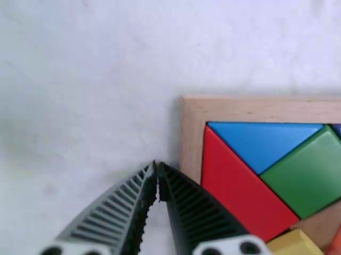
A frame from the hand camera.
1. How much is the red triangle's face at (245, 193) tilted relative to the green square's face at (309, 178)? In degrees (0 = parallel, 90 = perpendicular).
1 degree
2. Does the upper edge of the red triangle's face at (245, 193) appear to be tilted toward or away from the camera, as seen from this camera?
toward
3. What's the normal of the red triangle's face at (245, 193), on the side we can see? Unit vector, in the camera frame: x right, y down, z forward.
x=-0.06, y=0.33, z=-0.94
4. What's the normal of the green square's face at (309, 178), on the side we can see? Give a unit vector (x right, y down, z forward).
x=-0.05, y=0.32, z=-0.94
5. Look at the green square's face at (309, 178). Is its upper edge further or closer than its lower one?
closer
